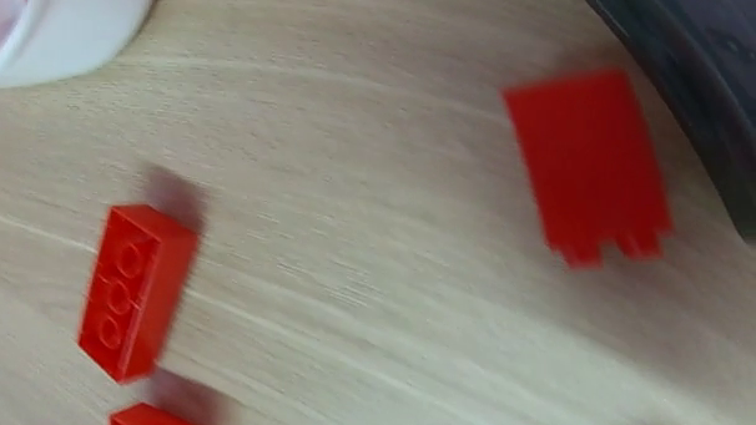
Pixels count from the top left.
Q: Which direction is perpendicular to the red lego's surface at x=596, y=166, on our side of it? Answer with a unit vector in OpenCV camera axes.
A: (-0.39, -0.02, -0.92)
